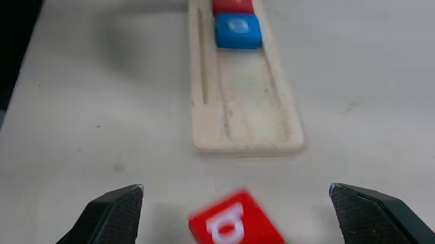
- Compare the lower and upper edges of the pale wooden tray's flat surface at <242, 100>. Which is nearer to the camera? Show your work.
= Normal (right, down, forward): (0.07, -0.66, -0.75)
Result: Lower
